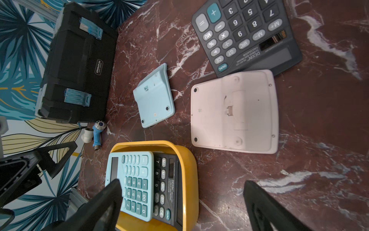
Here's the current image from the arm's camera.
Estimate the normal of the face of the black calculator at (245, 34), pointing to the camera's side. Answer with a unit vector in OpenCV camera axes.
(-0.31, 0.48, -0.82)
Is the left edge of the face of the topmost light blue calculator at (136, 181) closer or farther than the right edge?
Farther
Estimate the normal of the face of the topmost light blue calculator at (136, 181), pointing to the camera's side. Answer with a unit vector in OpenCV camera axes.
(-0.55, -0.17, -0.82)
